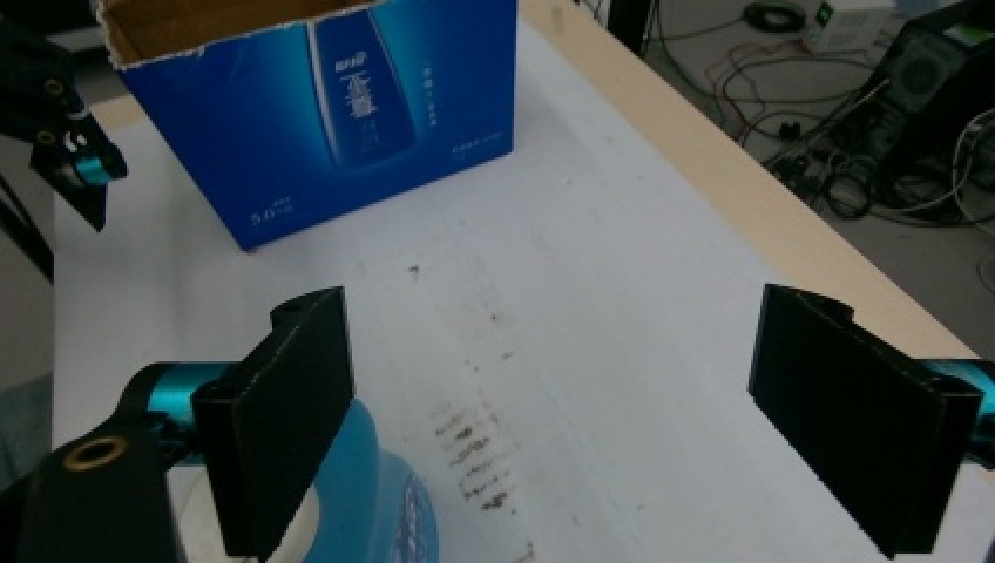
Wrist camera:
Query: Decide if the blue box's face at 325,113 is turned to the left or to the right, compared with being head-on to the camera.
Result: To the right.
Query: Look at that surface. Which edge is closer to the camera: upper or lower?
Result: The upper edge.
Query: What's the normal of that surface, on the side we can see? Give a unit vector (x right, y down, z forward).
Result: [0.44, 0.74, -0.50]
